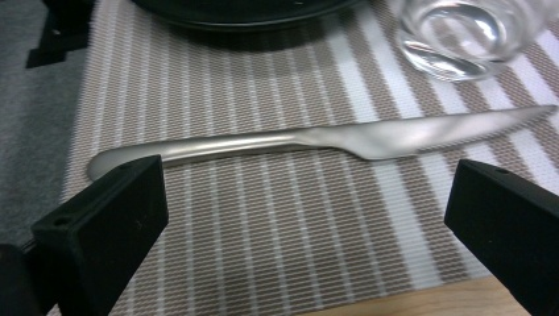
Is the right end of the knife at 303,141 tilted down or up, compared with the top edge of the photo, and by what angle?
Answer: 3° up.
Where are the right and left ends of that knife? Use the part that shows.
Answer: 557,126 and 85,154
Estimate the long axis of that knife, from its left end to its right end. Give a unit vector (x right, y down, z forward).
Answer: x=1.00, y=-0.06, z=-0.03
